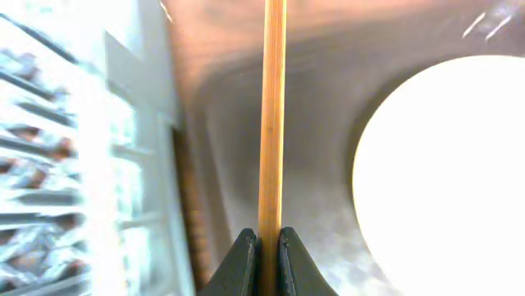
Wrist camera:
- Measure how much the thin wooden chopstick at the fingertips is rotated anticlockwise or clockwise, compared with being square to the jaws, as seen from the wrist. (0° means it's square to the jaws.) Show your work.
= Ends: upper (277, 0); lower (267, 295)
Axis, lower to upper (right, down, forward): [0.04, -0.99, 0.12]
Fingers: [0.01, -0.44, 0.90]
Result: 2 degrees clockwise
